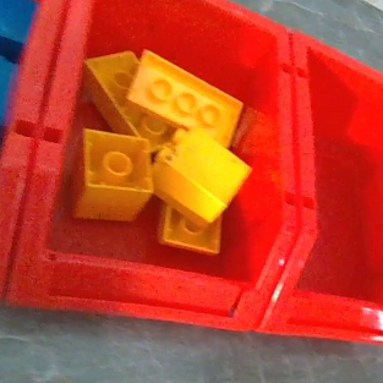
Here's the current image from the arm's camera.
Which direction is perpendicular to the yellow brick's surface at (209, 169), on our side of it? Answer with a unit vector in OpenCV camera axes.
x=0.28, y=-0.37, z=-0.89
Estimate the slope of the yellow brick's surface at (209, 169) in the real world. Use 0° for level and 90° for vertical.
7 degrees
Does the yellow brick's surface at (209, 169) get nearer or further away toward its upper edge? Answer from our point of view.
further away
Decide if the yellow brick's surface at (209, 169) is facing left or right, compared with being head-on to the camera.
right
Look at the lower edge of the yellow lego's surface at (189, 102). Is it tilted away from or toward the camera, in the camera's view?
toward
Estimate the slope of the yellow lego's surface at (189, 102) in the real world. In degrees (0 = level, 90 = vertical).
12 degrees
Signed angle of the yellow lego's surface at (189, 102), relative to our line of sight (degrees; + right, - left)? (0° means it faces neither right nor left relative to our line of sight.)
28
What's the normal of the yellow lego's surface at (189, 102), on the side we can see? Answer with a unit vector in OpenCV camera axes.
x=0.42, y=-0.26, z=-0.87
